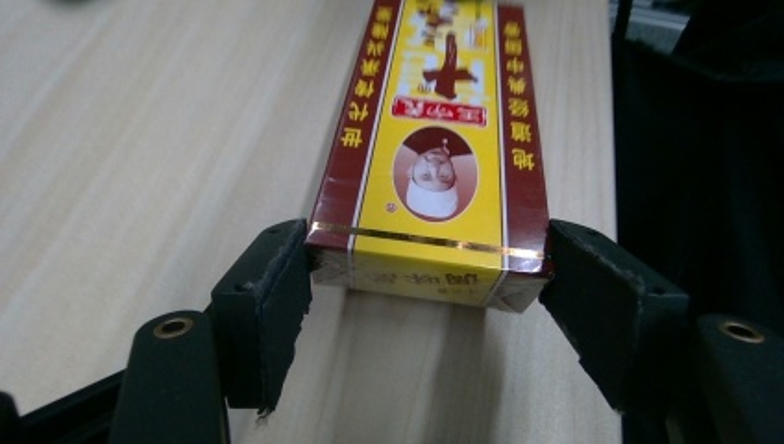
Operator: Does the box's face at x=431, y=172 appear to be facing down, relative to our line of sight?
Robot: No.
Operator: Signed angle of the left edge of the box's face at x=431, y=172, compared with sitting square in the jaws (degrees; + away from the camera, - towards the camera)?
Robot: 1
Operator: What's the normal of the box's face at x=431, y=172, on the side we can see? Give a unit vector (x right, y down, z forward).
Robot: (-0.01, -0.44, -0.90)
